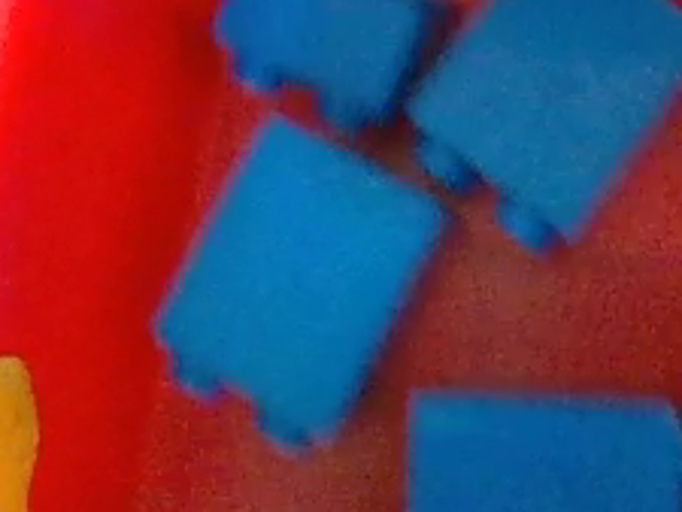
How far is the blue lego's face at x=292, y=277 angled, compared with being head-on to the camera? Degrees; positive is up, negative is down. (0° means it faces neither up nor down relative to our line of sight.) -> 0
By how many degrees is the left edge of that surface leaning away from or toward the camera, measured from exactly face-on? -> 15° away from the camera
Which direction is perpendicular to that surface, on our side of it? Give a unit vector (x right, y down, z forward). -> (-0.22, -0.01, -0.98)
